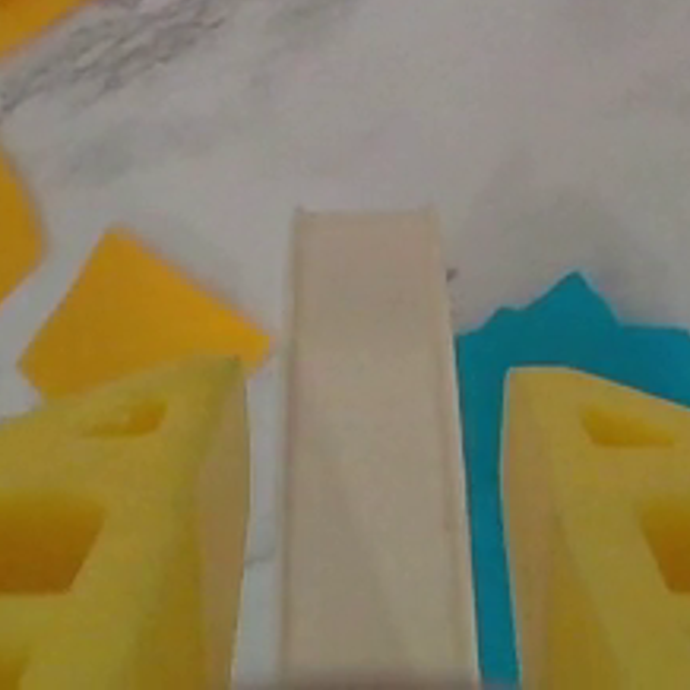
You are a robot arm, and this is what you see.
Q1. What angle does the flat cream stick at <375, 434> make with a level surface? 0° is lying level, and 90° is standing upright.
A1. 23°.

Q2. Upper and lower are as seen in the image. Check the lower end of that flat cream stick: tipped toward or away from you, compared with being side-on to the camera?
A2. Toward.

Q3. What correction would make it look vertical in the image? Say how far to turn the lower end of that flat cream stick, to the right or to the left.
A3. Turn it 2° left.

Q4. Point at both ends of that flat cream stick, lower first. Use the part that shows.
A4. <382, 686> and <369, 210>

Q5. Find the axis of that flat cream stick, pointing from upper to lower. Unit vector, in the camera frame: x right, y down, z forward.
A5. [0.01, 0.80, -0.60]

